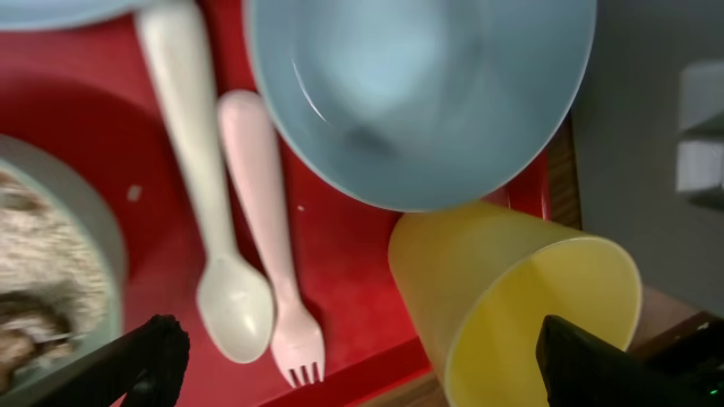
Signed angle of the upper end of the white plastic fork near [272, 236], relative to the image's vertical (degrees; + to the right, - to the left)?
-14
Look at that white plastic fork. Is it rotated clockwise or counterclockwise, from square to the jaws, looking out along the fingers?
CCW
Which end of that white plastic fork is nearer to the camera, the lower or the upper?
upper
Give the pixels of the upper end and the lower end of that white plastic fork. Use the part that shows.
[237, 91] and [309, 384]
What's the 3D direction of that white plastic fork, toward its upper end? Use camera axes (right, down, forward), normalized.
[-0.13, -0.93, -0.35]
